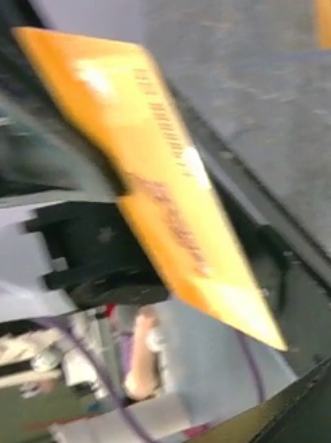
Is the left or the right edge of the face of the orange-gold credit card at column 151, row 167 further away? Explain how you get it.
Normal (right, down, forward): [-0.79, 0.50, -0.35]
Result: left
